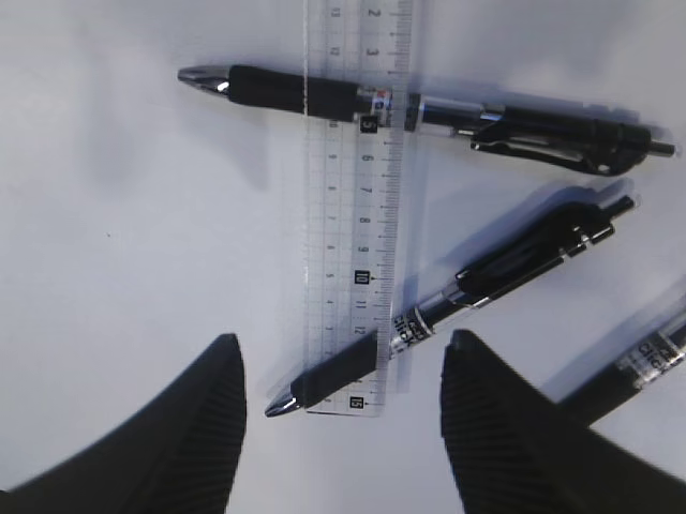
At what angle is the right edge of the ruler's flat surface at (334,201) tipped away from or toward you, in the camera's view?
toward me by 9°
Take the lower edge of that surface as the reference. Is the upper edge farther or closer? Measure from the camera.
closer
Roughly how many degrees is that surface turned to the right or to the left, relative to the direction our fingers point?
to the left by 9°
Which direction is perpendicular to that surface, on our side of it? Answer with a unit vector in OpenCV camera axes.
(-0.14, 0.38, -0.92)
